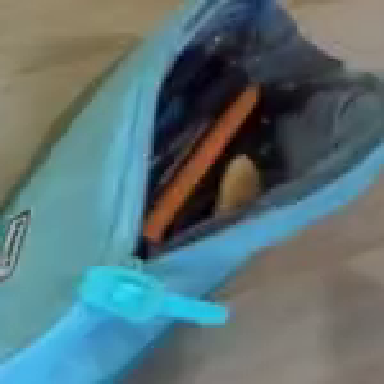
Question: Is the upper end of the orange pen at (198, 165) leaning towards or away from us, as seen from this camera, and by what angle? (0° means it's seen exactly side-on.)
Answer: 43° away from us.

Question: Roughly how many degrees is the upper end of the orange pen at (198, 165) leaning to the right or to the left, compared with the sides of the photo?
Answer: 37° to the right.

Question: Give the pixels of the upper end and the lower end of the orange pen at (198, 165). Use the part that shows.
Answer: (256, 86) and (143, 239)

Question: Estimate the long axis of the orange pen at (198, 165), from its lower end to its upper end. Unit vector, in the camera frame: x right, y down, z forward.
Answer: [0.42, -0.62, 0.66]

